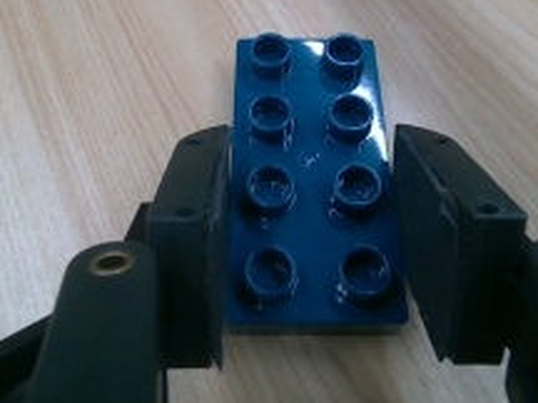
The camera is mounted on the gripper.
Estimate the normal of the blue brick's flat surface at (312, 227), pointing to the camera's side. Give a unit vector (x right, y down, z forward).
(-0.02, -0.42, -0.91)
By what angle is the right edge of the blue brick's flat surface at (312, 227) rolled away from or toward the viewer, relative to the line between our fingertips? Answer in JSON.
{"direction": "toward", "degrees": 2}
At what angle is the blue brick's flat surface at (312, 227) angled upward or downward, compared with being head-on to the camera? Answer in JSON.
{"direction": "up", "degrees": 22}
